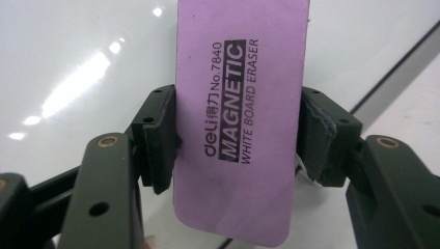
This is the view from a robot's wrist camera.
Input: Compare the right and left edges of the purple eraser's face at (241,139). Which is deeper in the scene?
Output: Left.
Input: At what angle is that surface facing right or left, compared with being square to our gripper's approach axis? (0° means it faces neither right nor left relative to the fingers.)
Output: Left by 15°.
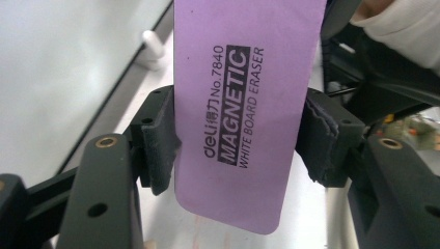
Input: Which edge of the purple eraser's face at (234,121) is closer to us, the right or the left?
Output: Right.
